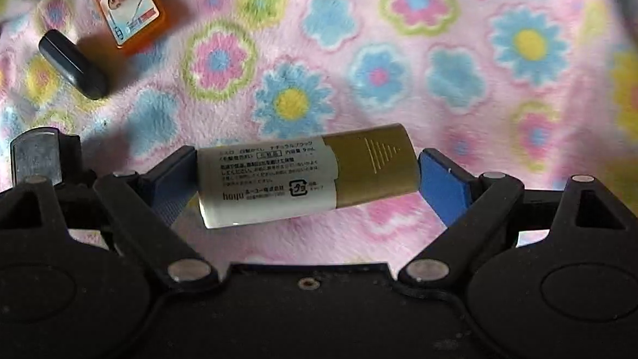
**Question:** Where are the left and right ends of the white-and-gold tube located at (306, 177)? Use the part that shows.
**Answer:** (197, 194) and (415, 153)

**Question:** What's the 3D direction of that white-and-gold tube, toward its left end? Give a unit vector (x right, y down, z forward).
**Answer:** [-0.96, 0.19, -0.20]

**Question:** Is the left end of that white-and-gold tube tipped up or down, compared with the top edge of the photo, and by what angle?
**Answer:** 11° down

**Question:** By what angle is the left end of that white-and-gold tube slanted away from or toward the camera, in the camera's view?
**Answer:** 11° toward the camera

